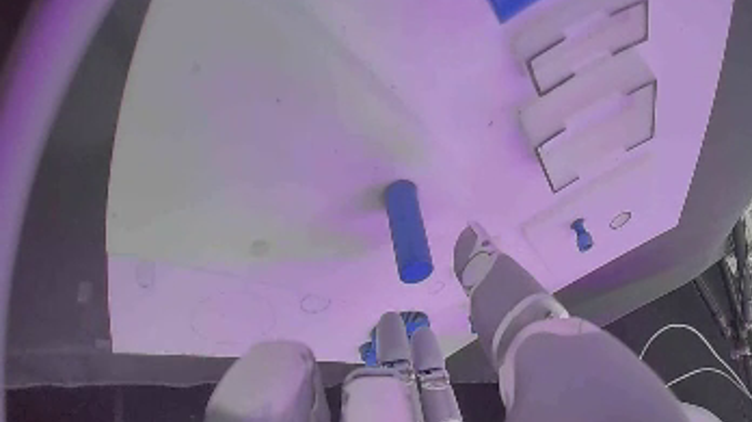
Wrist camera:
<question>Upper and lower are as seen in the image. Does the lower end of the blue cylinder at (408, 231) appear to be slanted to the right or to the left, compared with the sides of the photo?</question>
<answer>To the right</answer>
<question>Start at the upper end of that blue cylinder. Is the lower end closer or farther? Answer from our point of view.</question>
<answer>Closer</answer>
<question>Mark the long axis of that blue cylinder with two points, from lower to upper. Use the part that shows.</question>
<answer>(419, 281) and (397, 180)</answer>
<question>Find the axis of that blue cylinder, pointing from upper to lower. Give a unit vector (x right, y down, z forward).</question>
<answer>x=0.16, y=0.73, z=-0.67</answer>
